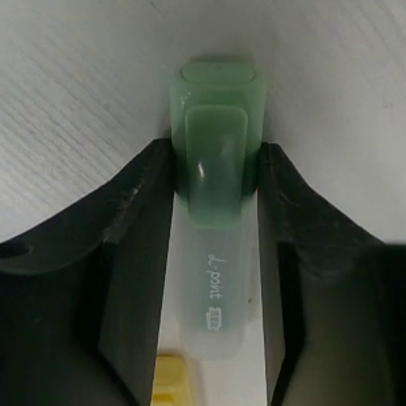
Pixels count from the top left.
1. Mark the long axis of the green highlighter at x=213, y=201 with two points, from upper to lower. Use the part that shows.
x=213, y=59 and x=212, y=358
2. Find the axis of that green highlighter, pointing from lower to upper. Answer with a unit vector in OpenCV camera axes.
(-0.01, -0.71, -0.70)
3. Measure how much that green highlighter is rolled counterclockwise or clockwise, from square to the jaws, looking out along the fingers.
Clockwise by 1 degree.
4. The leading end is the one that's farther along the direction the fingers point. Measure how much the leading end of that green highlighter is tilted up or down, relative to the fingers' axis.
Up by 72 degrees.
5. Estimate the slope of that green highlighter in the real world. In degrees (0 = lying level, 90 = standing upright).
0 degrees.
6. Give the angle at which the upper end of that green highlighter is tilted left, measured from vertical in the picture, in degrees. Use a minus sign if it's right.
0
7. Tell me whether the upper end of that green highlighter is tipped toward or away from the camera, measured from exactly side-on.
Toward.
